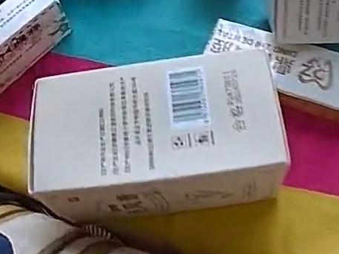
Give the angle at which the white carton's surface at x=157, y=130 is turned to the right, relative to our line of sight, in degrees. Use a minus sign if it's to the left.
-9
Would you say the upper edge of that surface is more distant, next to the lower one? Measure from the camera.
yes
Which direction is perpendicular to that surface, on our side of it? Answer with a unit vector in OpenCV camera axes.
[-0.12, -0.38, -0.92]
